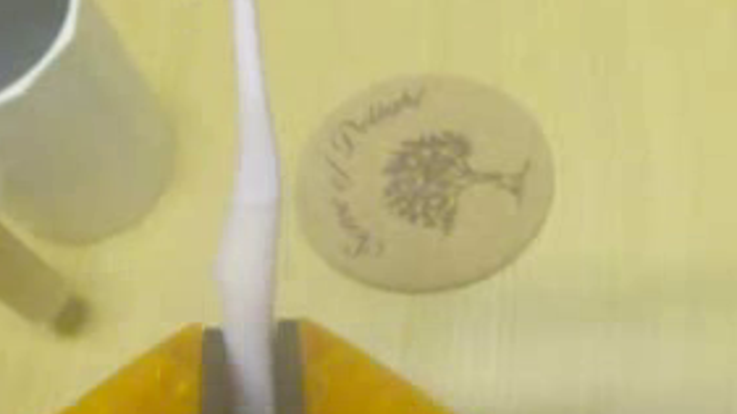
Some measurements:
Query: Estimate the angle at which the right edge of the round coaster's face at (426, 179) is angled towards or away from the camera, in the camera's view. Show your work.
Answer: Normal (right, down, forward): x=-0.08, y=-0.41, z=-0.91
Result: 2° towards the camera
